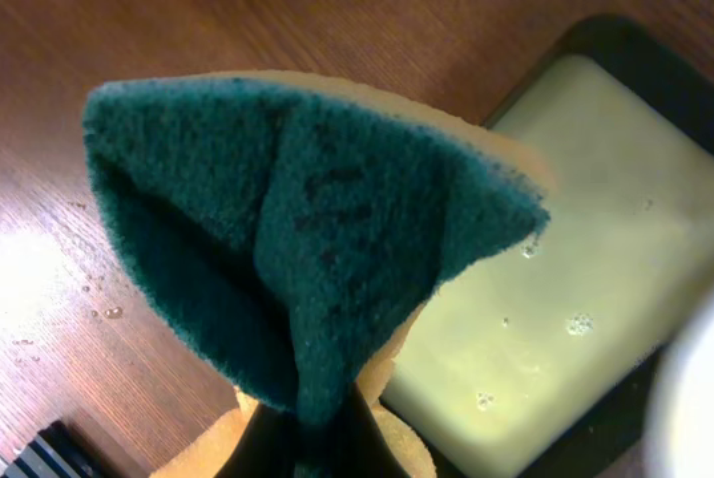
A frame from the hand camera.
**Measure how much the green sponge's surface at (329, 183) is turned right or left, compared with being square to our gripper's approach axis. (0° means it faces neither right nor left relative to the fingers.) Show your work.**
Normal (right, down, forward): x=0.06, y=0.24, z=-0.97
Fingers: x=-0.08, y=-0.44, z=0.90
Result: left by 2°

